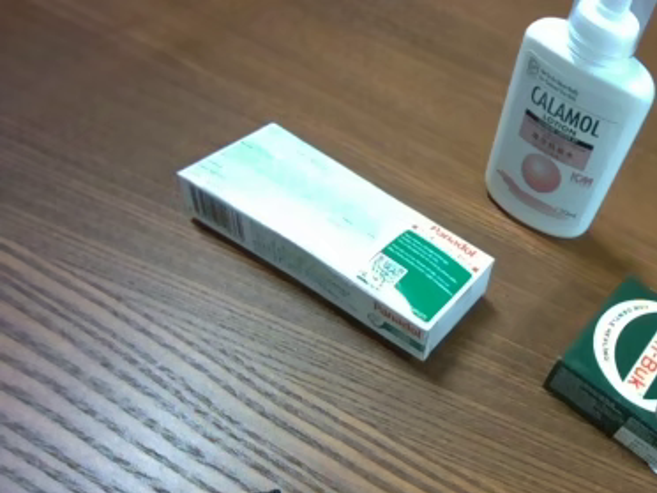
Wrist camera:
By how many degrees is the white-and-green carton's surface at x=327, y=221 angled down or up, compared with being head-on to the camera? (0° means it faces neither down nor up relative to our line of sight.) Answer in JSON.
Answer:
{"direction": "up", "degrees": 45}
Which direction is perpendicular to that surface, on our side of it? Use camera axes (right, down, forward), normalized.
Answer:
(-0.02, -0.68, -0.74)
